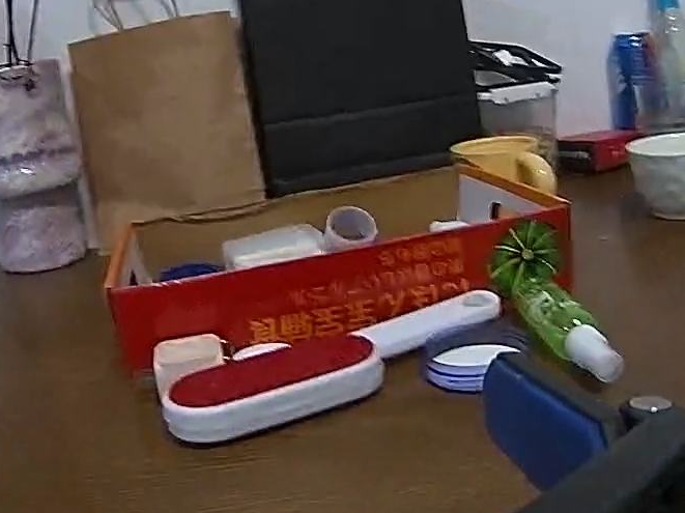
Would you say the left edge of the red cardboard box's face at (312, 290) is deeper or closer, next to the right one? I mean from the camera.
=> Closer.
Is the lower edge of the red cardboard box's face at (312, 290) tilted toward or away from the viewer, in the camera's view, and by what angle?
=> 17° away from the viewer.
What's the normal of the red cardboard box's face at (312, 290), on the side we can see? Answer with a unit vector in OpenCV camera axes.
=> (0.23, 0.25, -0.94)
